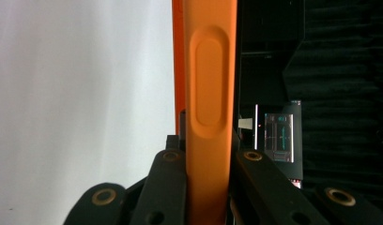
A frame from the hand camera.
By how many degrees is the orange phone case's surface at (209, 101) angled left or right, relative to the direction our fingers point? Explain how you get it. Normal (right, down, forward): [0.00, 0.29, -0.96]
Fingers: [-0.04, -0.31, 0.95]
Result: 3 degrees left
